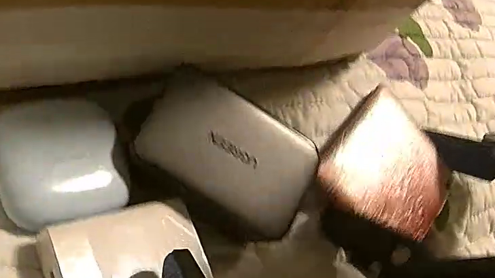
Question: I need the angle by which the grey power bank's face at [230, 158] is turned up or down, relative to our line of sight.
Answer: 13° up.

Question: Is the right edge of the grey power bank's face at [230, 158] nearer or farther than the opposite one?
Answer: Farther.

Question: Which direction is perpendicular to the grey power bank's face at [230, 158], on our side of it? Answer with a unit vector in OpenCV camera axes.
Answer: (0.36, -0.25, -0.90)

